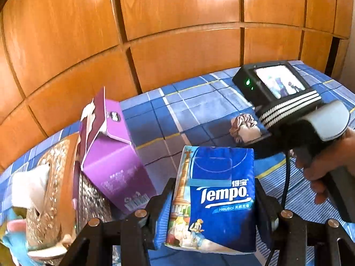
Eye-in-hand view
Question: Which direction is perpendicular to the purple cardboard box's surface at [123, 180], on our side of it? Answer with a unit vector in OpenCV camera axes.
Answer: [0.44, 0.53, -0.73]

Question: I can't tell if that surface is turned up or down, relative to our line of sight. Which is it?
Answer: Down.

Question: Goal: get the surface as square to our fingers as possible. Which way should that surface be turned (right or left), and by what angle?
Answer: Turn it left by 38 degrees.

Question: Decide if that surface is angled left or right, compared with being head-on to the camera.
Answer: Right.

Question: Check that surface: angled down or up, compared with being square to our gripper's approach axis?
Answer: Down.

